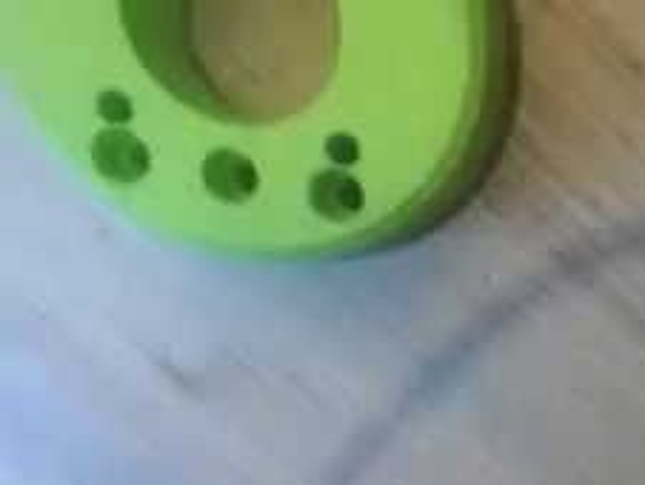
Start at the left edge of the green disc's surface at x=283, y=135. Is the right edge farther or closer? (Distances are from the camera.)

Closer

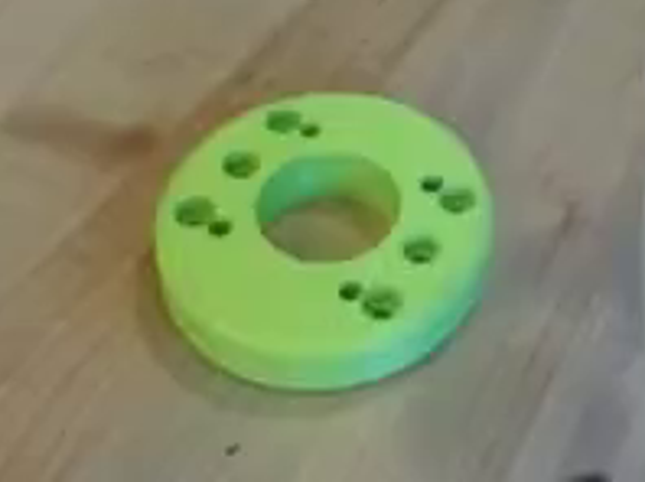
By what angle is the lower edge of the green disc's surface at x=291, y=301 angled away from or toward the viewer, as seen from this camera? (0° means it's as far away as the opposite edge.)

34 deg toward

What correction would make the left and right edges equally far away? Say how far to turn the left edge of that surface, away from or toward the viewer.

Turn it 4 deg toward the viewer

